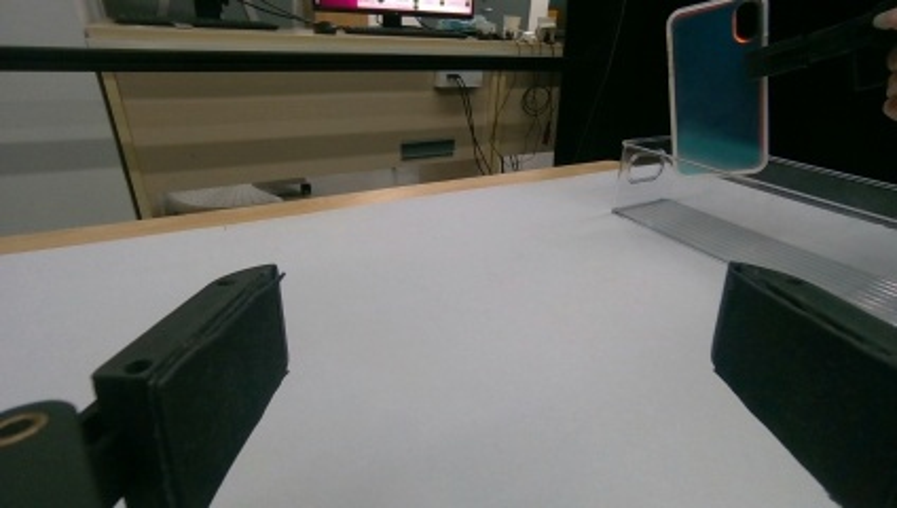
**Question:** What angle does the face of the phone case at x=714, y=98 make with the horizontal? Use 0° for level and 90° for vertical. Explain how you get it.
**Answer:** Normal (right, down, forward): [-0.41, 0.31, -0.86]
Up: [0.06, -0.89, -0.46]
Result: 84°

